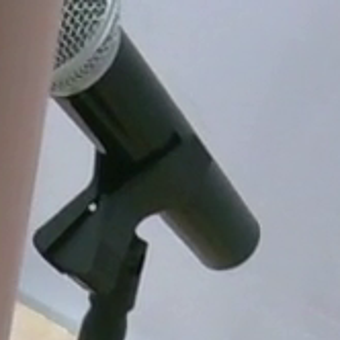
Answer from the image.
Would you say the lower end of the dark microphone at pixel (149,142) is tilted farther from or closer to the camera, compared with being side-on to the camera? farther
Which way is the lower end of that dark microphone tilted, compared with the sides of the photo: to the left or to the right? right
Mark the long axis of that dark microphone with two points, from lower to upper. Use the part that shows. (245,259) and (47,20)
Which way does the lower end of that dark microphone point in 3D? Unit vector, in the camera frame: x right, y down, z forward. x=0.39, y=0.46, z=0.80
